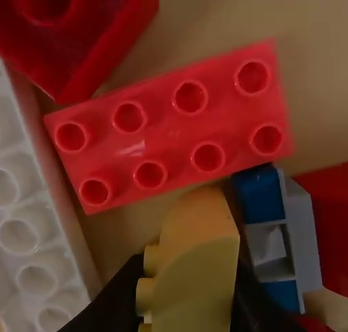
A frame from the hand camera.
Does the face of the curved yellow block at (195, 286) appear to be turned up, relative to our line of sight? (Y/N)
N
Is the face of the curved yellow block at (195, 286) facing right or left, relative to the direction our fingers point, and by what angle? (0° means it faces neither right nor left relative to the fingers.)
1° right
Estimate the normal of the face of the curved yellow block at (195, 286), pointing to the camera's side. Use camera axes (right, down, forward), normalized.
(-0.02, 0.25, -0.97)
